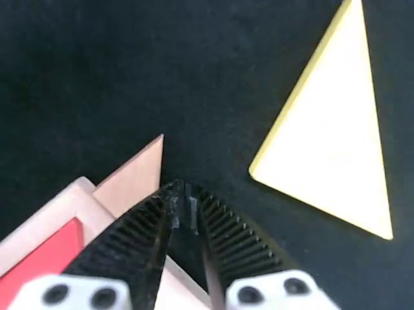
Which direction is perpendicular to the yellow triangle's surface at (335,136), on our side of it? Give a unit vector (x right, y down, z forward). (0.09, 0.30, -0.95)
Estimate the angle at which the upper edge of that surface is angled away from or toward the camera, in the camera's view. toward the camera by 16°
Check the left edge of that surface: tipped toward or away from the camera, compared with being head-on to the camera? toward the camera
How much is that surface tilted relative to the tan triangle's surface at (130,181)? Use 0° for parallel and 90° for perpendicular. 4°
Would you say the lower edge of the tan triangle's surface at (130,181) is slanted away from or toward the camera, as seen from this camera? away from the camera
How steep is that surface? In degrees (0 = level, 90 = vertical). 3°
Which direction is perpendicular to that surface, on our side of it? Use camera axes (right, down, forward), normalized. (0.15, 0.32, -0.93)
